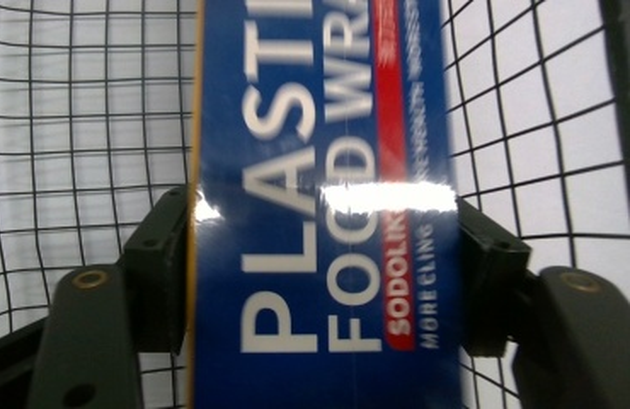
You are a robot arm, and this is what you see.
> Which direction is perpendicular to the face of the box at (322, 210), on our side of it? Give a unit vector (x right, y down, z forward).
(0.13, -0.17, -0.98)
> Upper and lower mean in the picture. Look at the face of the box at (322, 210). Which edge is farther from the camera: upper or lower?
the upper edge
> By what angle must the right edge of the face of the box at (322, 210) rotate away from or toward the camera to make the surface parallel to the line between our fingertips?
turn it toward the camera by 1°
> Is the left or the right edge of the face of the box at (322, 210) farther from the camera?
the right edge
